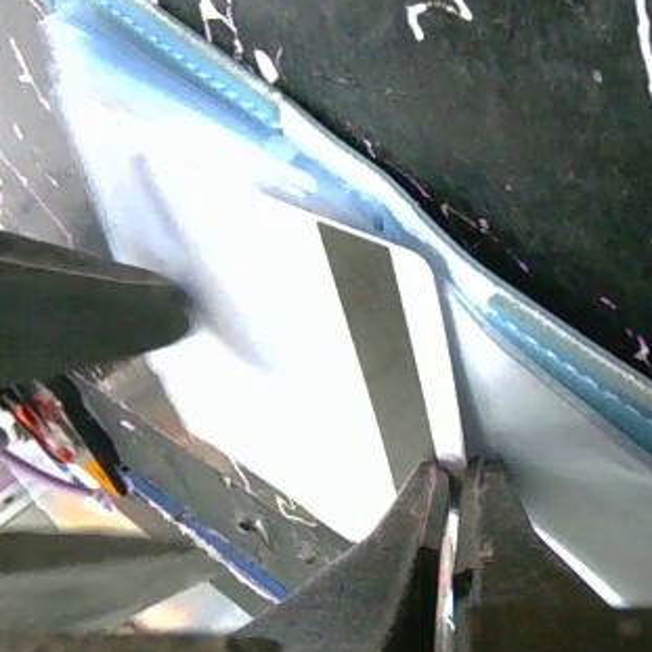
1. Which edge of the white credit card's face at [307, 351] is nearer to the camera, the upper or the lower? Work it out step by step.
Normal (right, down, forward): x=-0.70, y=0.57, z=-0.44
Result: upper
